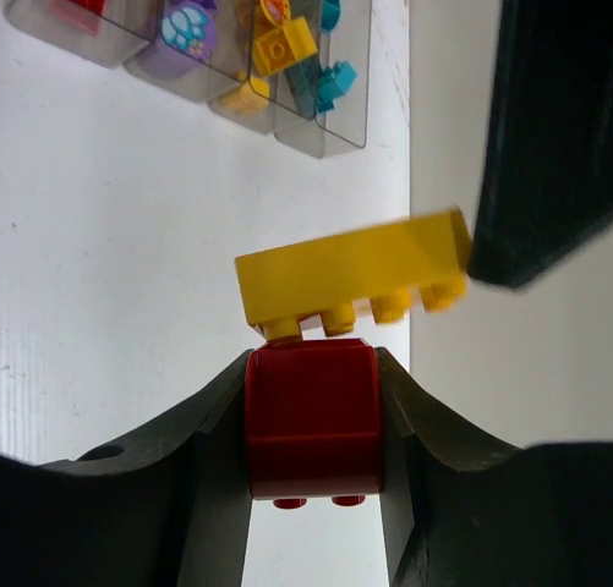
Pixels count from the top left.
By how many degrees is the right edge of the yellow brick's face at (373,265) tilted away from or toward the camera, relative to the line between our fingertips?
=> Away by 2°
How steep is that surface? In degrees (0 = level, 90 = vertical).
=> 47°
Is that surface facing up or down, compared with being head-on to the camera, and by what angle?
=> Up by 9°
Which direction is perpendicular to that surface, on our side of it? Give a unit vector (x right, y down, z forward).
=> x=-0.03, y=-0.09, z=-1.00
